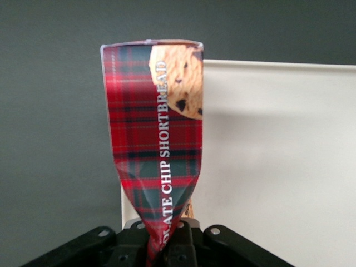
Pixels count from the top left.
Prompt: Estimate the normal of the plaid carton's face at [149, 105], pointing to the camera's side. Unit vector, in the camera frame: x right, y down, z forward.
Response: [0.04, 0.17, -0.99]

